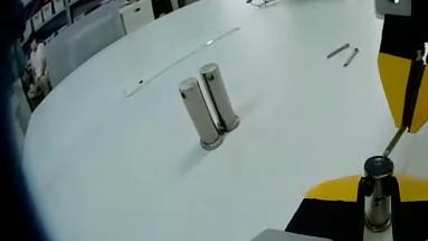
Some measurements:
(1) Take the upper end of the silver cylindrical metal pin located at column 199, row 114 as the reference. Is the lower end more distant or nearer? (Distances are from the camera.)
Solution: More distant
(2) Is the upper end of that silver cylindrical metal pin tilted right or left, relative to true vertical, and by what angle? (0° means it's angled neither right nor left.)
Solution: Right by 2 degrees
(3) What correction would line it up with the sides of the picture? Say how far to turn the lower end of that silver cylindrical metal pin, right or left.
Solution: Turn it left by 23 degrees
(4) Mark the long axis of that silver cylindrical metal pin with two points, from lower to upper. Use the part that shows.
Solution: column 215, row 148 and column 186, row 79
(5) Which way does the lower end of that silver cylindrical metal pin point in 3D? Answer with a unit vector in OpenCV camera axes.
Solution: [0.33, 0.77, 0.55]
